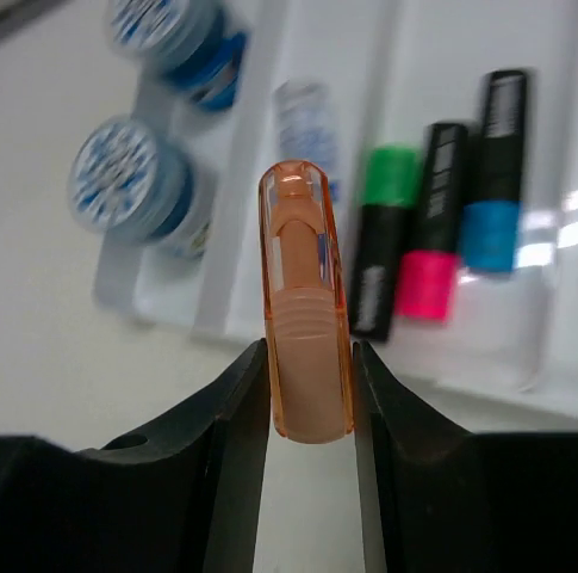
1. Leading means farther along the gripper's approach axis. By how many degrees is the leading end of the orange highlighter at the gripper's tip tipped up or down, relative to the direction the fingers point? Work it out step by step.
Ends: upper (x=293, y=160); lower (x=314, y=443)
Axis, lower to upper (right, down, forward): (-0.07, -0.99, 0.10)
Fingers: (0.05, -0.76, 0.65)
Result: 35° up
